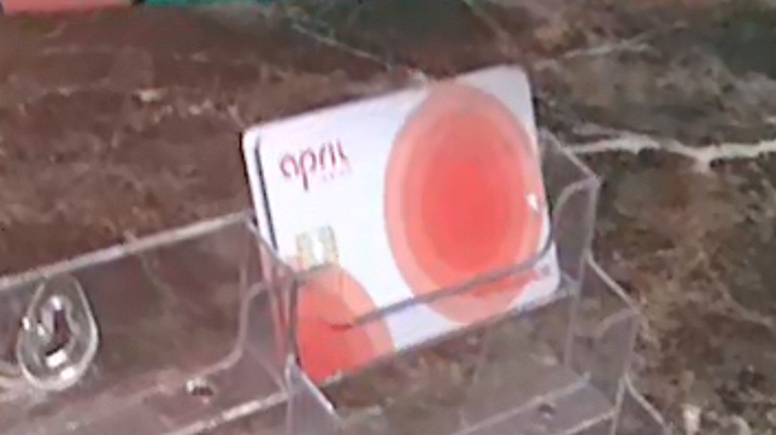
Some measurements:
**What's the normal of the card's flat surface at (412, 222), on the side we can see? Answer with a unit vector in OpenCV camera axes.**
[0.54, -0.11, -0.83]

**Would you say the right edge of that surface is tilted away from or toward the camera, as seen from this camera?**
Away

